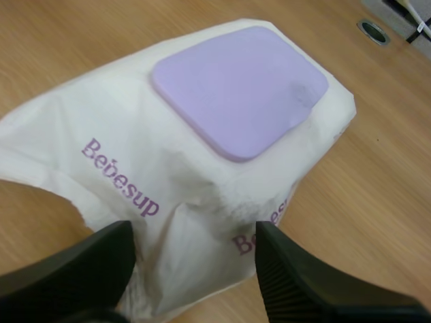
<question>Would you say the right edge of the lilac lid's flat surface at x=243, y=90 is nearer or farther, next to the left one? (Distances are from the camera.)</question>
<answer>Farther.</answer>
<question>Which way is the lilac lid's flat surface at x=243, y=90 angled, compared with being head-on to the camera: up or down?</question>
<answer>Up.</answer>
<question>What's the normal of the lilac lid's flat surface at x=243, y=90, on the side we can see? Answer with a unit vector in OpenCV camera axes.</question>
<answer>[0.35, -0.46, -0.81]</answer>
